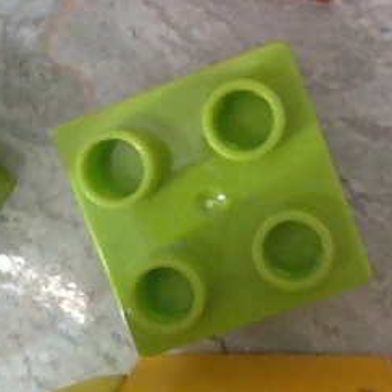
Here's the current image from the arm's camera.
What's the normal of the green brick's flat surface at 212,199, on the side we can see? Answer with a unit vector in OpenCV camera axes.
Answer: x=-0.21, y=0.05, z=-0.98
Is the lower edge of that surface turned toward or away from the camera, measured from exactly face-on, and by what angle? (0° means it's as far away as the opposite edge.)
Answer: 3 degrees away from the camera
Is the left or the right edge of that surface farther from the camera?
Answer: the left edge
